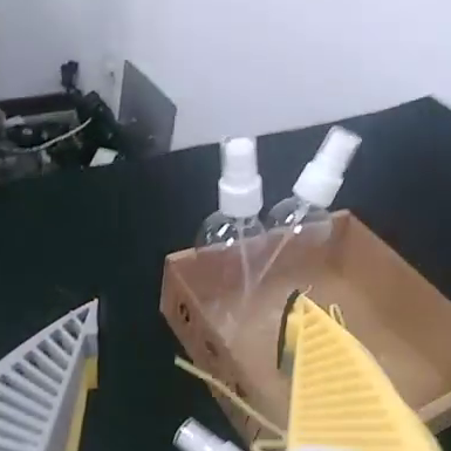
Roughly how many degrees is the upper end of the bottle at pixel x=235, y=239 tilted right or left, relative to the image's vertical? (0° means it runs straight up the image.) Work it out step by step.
Ends: upper x=245, y=138; lower x=226, y=342
Result: Right by 5 degrees.

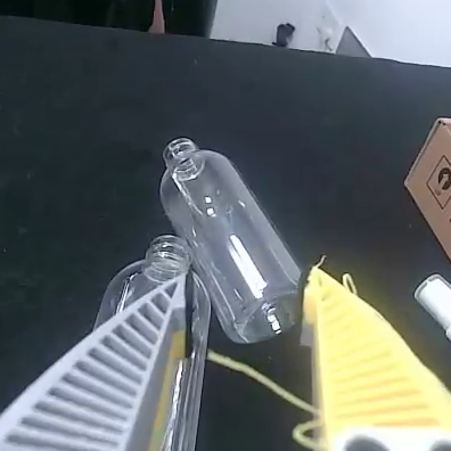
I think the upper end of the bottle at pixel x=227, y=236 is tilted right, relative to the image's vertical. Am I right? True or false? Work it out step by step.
Ends: upper x=175, y=140; lower x=279, y=333
Result: False.

